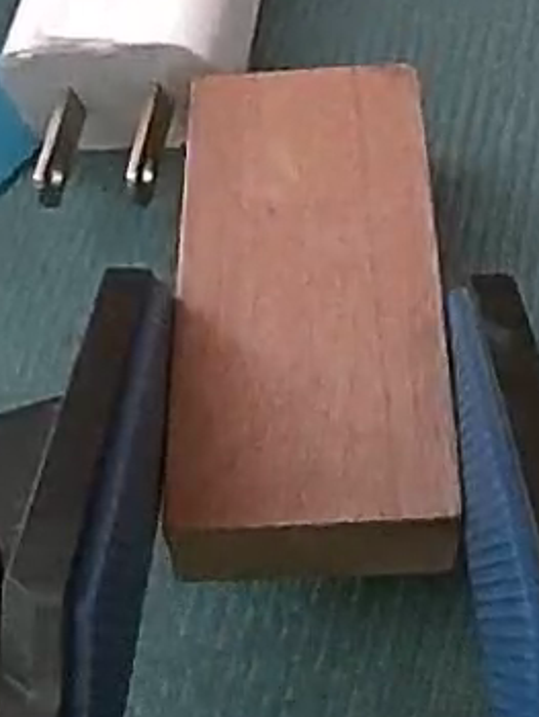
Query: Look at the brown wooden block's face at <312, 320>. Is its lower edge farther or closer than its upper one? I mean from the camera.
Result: Closer
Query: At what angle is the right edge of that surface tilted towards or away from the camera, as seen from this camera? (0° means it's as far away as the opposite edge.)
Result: Towards by 7°
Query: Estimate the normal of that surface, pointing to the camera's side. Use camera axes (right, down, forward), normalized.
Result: [-0.14, -0.45, -0.88]
